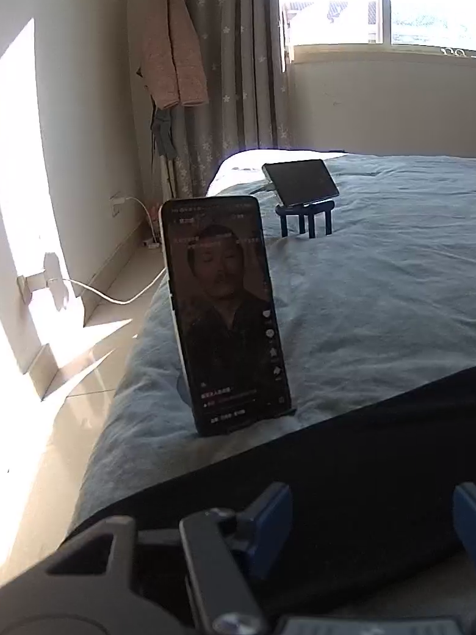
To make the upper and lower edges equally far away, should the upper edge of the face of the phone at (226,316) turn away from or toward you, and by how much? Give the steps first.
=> Normal (right, down, forward): x=0.38, y=-0.07, z=-0.92
Result: Turn it 5° toward me
